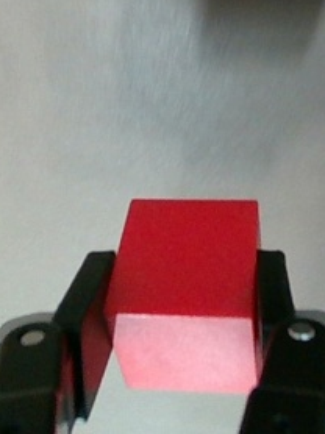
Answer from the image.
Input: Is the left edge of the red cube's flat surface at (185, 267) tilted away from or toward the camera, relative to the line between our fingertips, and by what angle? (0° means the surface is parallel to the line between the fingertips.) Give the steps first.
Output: Normal (right, down, forward): (-0.12, -0.66, -0.74)
Line between the fingertips: (1.00, 0.00, -0.09)
Result: 3 degrees away from the camera
